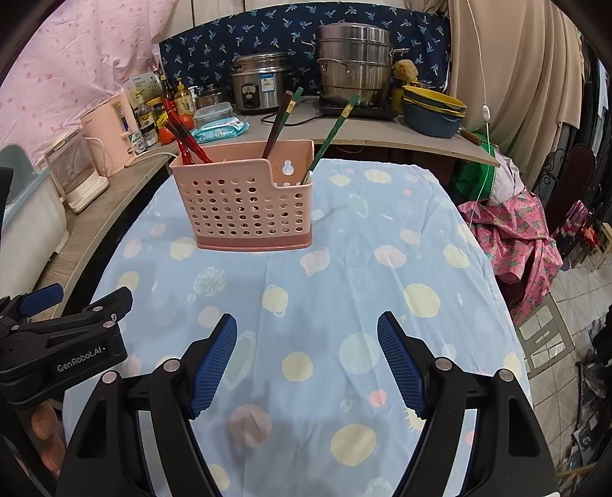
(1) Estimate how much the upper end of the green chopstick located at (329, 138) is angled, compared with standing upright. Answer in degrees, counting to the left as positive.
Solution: -30
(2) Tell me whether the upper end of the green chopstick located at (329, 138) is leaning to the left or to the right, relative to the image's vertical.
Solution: Right.
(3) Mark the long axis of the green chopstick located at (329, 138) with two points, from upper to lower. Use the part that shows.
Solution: (357, 93) and (301, 185)
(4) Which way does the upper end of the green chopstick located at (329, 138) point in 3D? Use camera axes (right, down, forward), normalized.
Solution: [0.49, -0.77, -0.41]
